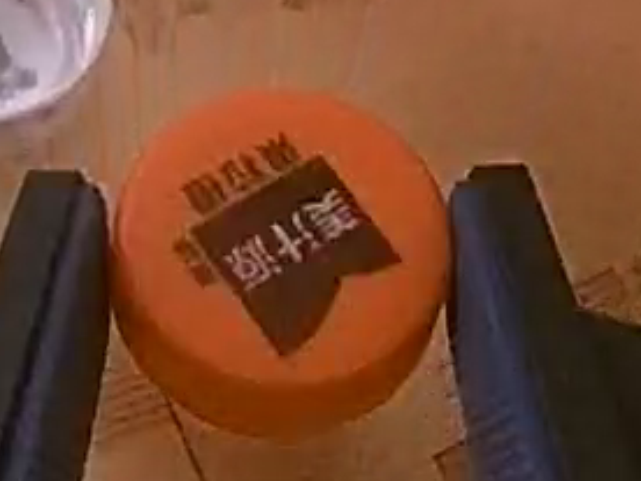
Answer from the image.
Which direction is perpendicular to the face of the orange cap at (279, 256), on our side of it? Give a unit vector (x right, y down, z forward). (0.13, -0.36, -0.92)
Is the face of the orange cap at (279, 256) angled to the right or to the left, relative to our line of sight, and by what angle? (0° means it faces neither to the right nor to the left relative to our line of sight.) right by 6 degrees
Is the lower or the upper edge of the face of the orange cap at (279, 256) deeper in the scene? upper
